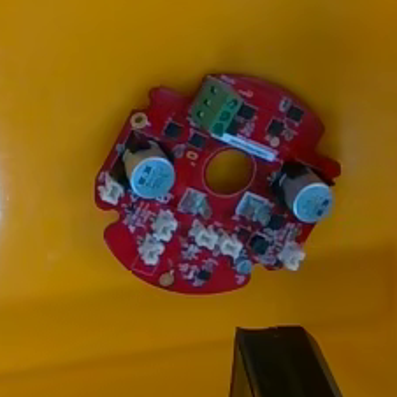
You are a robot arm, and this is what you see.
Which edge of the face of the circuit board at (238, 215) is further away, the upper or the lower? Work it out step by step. Normal (right, down, forward): [0.30, 0.47, -0.83]
Result: Lower.
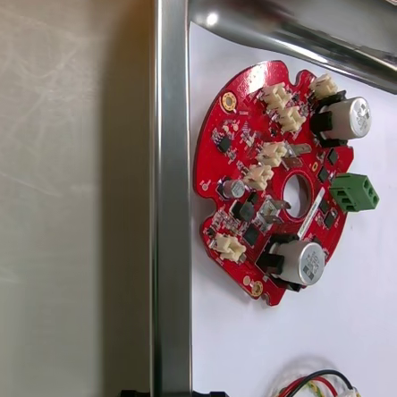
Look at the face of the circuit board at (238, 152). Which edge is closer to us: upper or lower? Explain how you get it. Normal (right, down, forward): [0.54, -0.08, -0.84]
Result: Lower.
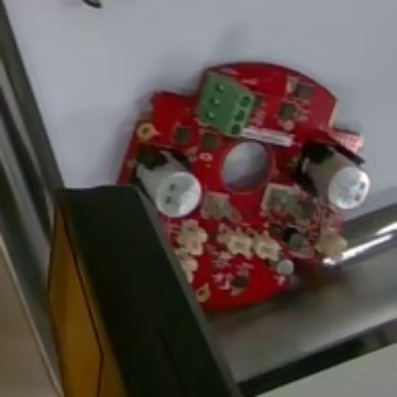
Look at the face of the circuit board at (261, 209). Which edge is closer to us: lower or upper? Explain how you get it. Normal (right, down, forward): [0.47, 0.48, -0.74]
Result: Upper.
